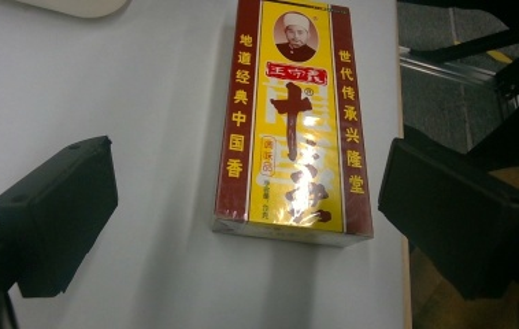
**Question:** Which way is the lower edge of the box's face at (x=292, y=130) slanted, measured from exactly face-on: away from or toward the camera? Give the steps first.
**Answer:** Normal (right, down, forward): x=0.19, y=-0.41, z=-0.89
Result: toward the camera

